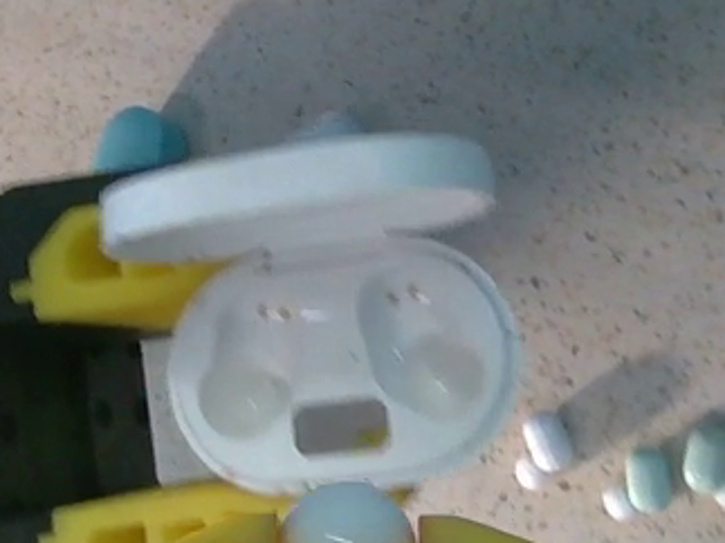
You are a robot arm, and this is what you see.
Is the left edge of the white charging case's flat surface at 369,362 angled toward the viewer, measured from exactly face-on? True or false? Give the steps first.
Normal (right, down, forward): x=-0.17, y=-0.14, z=-0.98
Result: false

